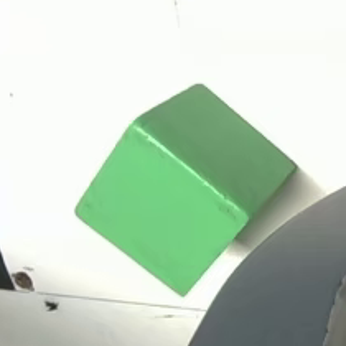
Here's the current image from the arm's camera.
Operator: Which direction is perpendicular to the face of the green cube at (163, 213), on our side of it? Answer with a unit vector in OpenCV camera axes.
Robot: [-0.45, 0.38, -0.81]
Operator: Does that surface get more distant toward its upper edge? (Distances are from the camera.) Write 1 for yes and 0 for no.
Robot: 0
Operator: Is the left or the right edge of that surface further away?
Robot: left
